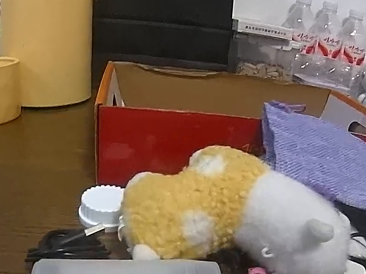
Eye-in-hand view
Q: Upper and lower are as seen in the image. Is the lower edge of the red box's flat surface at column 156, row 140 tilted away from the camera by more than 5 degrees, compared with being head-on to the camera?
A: Yes
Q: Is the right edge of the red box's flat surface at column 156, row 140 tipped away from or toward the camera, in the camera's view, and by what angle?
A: 3 degrees away from the camera
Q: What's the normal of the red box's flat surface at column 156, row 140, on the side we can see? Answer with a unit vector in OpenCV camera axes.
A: [0.11, 0.39, -0.91]
